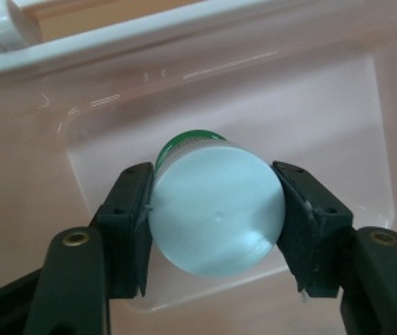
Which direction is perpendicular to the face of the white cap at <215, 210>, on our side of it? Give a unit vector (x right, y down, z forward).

(0.11, 0.17, -0.98)

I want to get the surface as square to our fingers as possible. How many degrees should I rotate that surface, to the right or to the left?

Turn it 4° left.

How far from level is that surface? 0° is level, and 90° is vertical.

3°.

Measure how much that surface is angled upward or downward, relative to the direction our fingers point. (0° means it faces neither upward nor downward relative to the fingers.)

8° up.

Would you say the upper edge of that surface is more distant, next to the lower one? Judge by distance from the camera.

No.

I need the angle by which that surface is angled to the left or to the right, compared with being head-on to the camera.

10° right.

